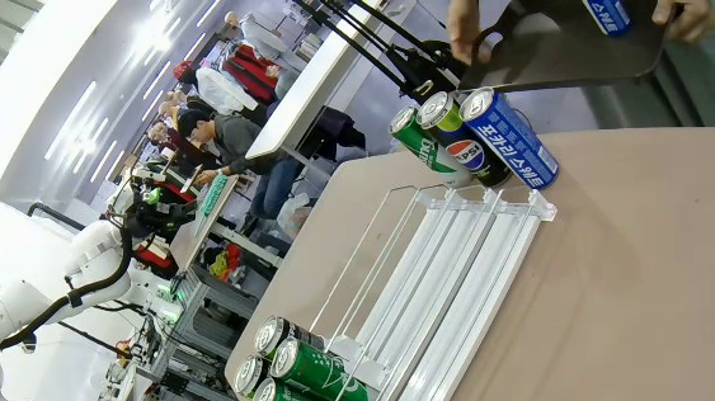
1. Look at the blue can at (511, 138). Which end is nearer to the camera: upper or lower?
Upper
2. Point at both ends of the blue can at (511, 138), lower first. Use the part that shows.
(551, 183) and (469, 95)
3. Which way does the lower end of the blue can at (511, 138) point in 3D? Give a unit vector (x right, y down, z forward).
x=0.76, y=0.57, z=0.32
